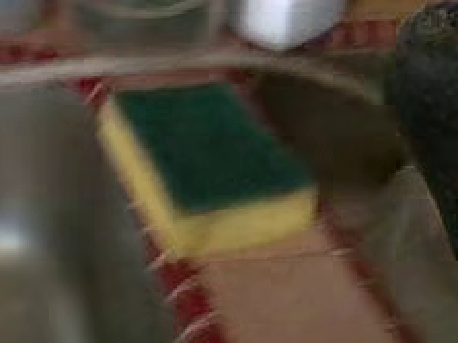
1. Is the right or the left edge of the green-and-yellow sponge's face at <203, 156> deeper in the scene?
The right edge.
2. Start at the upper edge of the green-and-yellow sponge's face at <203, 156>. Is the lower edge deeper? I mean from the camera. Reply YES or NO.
NO
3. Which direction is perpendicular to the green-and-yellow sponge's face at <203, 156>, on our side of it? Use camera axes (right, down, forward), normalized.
x=0.12, y=-0.74, z=-0.66
